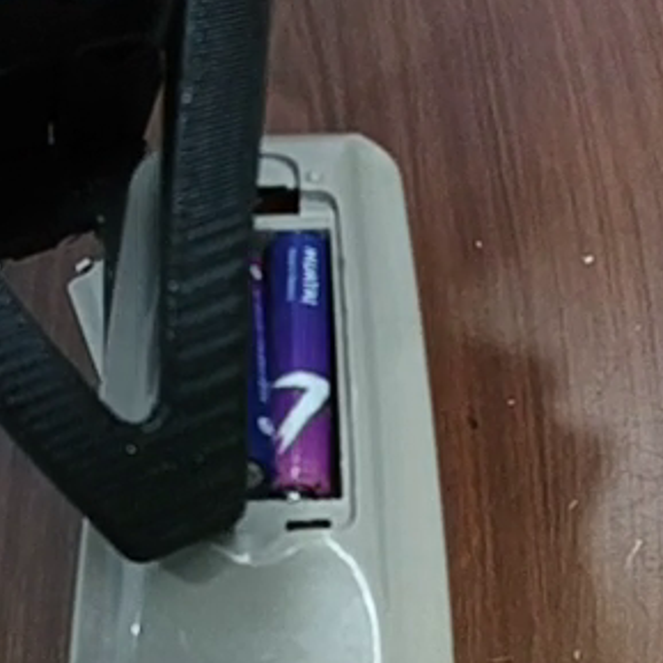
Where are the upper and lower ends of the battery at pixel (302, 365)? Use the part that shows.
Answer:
(297, 232) and (307, 497)
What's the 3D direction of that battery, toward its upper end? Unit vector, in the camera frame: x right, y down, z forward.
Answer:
x=-0.05, y=-0.86, z=0.51
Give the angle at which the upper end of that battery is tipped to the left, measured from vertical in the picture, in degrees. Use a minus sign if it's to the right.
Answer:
2
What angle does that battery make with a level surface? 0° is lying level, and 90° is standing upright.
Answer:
9 degrees
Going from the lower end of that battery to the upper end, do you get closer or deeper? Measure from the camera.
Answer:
deeper
